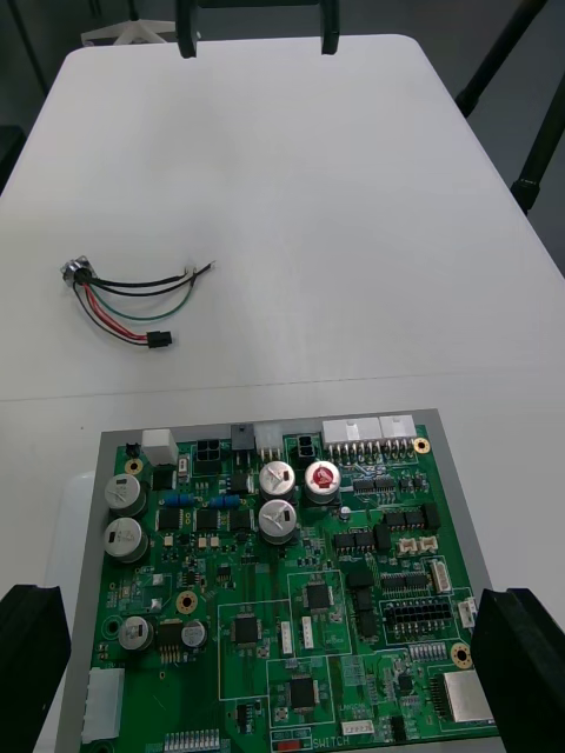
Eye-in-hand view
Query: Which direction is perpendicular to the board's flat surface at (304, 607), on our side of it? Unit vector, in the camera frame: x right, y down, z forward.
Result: (-0.01, -0.56, -0.83)
